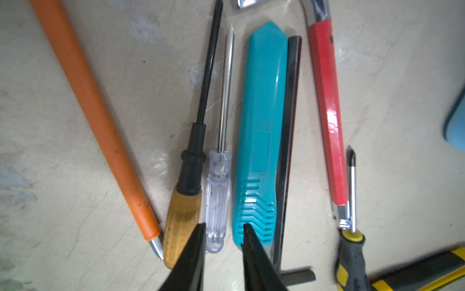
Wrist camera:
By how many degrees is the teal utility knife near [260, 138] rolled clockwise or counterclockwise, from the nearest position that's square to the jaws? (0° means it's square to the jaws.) clockwise by 2 degrees
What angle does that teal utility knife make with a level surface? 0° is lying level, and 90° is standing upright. 3 degrees
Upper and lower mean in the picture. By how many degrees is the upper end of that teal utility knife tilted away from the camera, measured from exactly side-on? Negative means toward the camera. -18
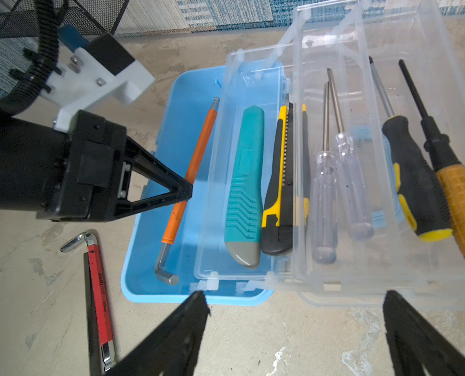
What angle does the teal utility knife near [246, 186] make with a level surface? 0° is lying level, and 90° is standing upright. 3 degrees
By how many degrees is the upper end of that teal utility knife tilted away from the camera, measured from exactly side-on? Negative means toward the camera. 28
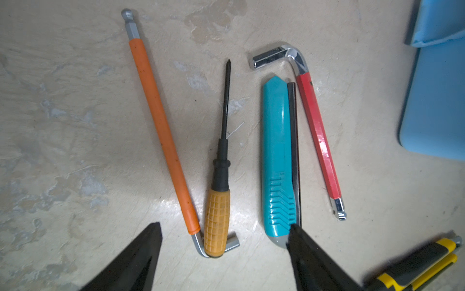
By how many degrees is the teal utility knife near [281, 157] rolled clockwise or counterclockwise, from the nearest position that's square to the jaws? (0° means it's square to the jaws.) counterclockwise by 2 degrees
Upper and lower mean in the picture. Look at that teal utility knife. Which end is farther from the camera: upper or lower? the lower end
